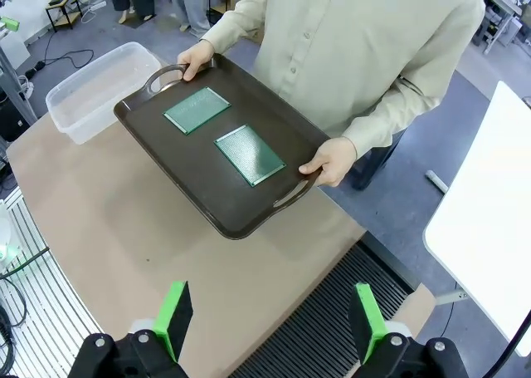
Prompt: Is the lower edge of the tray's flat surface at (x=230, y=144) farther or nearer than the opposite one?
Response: nearer

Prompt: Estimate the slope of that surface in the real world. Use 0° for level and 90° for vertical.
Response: 5°

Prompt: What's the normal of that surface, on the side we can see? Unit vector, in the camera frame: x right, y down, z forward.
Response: x=0.15, y=-0.47, z=-0.87

